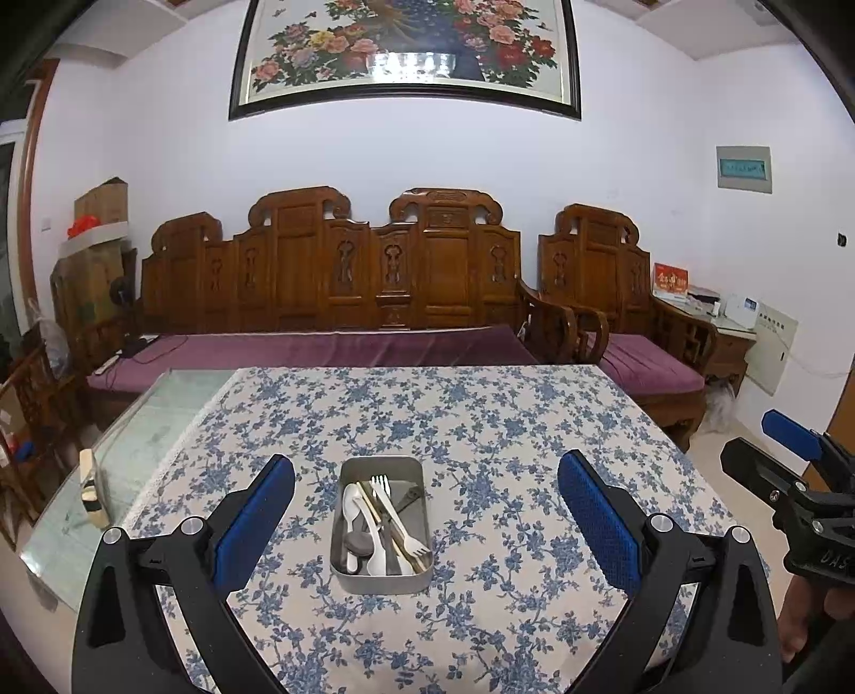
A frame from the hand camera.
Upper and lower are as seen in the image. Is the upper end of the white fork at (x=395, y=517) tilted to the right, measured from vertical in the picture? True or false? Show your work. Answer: Ends: upper (x=374, y=476); lower (x=418, y=558)
Result: false
